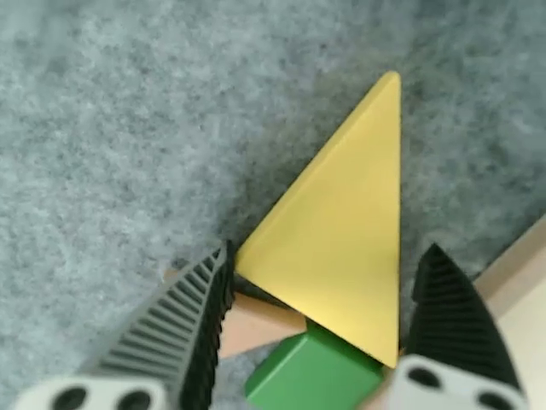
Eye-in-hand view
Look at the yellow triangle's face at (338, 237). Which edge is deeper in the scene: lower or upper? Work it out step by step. Normal (right, down, forward): x=0.05, y=0.33, z=-0.94
Result: The lower edge.
